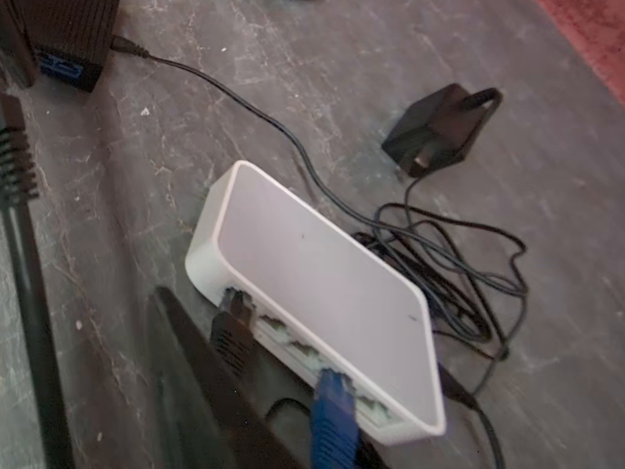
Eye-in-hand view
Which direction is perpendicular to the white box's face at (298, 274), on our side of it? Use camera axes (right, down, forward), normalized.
x=0.59, y=-0.34, z=-0.74
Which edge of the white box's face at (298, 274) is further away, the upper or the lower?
Upper
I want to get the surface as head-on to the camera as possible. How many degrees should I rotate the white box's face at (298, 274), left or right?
Turn it 37° left
